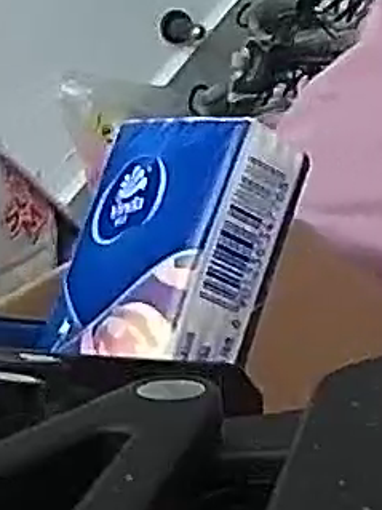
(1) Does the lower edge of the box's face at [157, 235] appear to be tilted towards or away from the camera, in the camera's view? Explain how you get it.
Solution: Normal (right, down, forward): (-0.69, -0.42, -0.59)
Result: Towards
